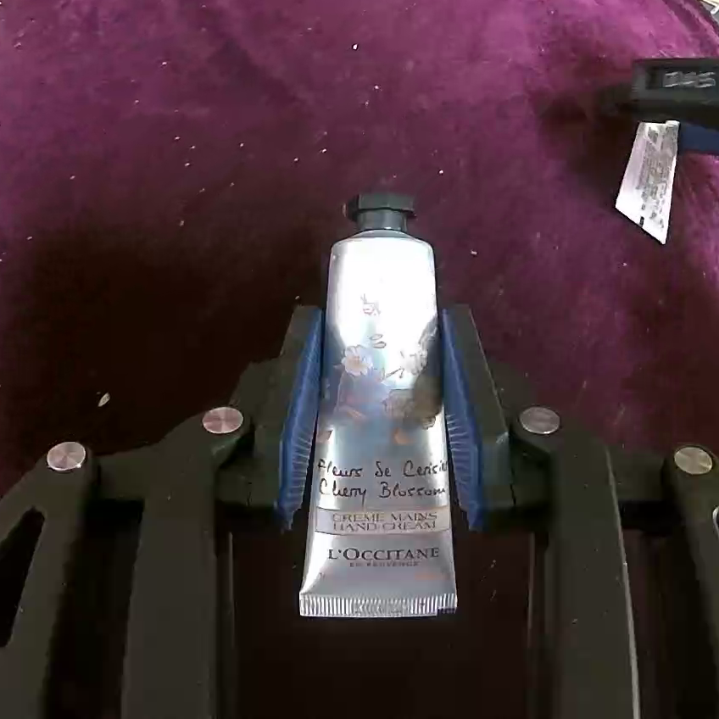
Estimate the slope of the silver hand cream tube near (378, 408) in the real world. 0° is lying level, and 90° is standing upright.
0°.
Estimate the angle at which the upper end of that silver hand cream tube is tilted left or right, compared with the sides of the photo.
1° right.
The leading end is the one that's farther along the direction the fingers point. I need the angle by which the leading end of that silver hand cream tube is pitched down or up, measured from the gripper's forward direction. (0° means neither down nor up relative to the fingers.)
46° up.
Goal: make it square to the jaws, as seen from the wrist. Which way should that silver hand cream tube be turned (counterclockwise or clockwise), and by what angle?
Turn it 1° counterclockwise.
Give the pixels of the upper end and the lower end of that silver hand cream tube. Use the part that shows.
(381, 194) and (375, 618)
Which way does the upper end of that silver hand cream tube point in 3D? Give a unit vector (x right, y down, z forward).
x=0.02, y=-0.99, z=0.17
